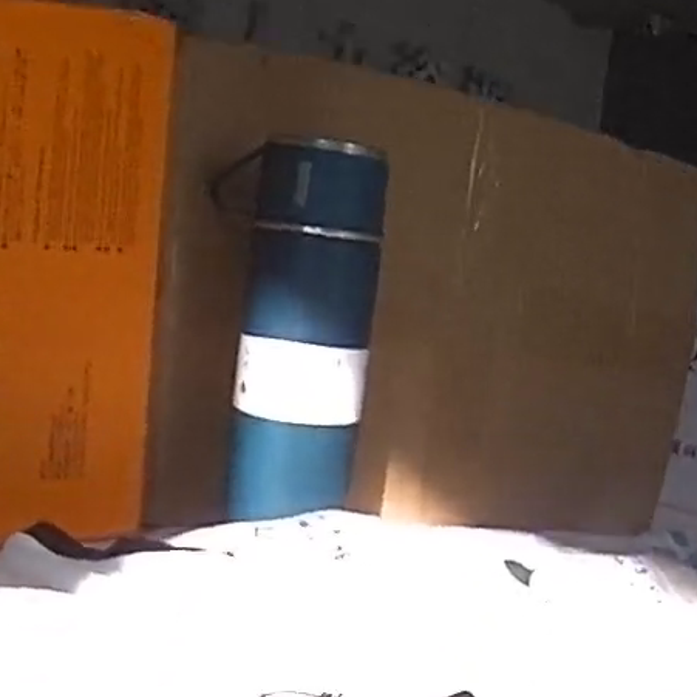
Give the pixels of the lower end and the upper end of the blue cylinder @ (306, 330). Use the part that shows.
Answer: (287, 525) and (324, 138)
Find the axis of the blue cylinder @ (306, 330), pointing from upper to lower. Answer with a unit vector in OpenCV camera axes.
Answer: (-0.11, 0.99, 0.08)
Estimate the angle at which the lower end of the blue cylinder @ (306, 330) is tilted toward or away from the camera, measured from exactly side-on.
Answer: away from the camera by 4 degrees
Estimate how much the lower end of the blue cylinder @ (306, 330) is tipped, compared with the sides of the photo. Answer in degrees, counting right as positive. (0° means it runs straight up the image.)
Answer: -6
